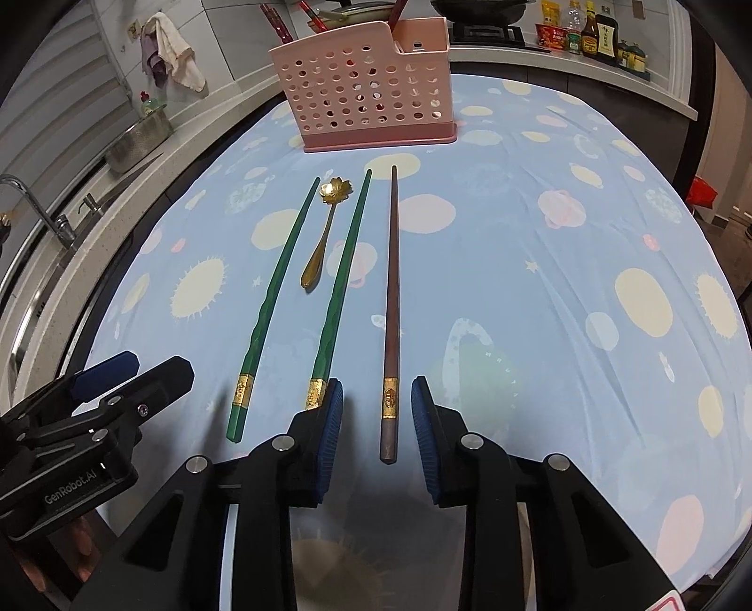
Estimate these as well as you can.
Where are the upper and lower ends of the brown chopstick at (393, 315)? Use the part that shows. (395, 166) and (388, 464)
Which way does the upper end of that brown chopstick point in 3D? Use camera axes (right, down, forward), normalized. (0.05, -0.82, 0.57)
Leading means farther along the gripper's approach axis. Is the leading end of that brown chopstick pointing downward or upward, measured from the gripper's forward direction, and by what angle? 43° up
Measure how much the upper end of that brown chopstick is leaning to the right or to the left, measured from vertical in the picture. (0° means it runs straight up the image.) 1° right
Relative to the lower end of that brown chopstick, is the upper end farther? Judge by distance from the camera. yes
